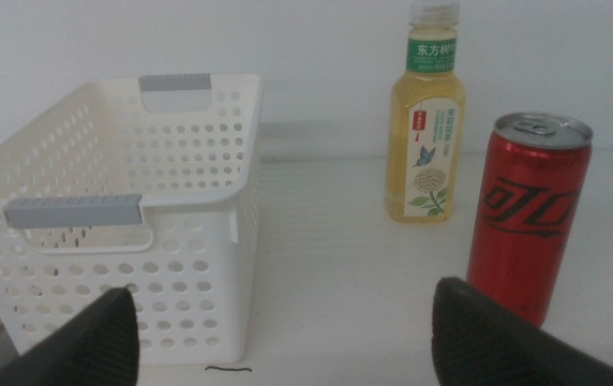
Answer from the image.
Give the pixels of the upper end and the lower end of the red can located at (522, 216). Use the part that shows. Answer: (544, 113) and (501, 316)
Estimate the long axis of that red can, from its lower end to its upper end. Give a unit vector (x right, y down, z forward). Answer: [-0.03, -0.88, -0.48]
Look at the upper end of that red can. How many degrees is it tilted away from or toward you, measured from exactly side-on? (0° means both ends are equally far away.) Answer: 31° toward me
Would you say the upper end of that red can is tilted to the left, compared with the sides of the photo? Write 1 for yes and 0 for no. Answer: 0
